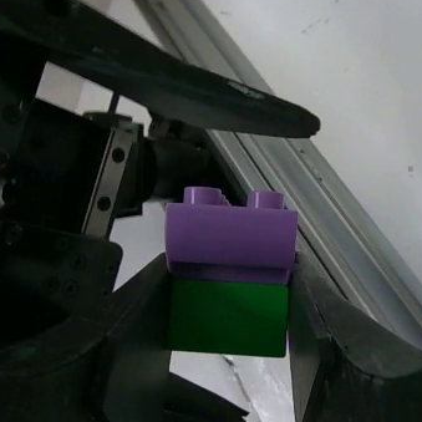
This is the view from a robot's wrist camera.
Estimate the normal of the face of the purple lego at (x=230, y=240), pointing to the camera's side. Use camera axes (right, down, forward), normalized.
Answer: x=-0.11, y=0.19, z=-0.98
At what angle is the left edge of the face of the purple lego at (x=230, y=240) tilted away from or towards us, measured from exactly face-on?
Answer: 4 degrees away.
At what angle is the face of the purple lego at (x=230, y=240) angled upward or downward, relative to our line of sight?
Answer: 14 degrees down.
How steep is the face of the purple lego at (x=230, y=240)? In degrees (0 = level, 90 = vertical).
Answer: 49 degrees.
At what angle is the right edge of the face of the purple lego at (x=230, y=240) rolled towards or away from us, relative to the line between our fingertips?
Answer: 1 degree towards.
